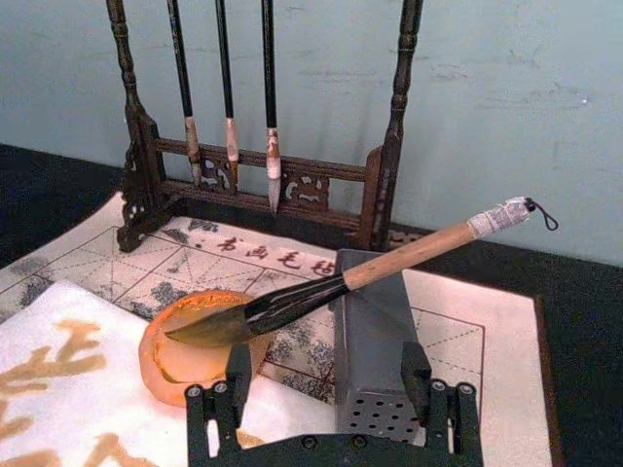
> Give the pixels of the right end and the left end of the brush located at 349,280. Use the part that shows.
535,204 and 171,351
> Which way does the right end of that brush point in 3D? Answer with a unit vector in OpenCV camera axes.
(0.88, -0.40, -0.27)
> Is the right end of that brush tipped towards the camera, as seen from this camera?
yes
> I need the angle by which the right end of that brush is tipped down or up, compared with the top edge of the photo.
up by 22°
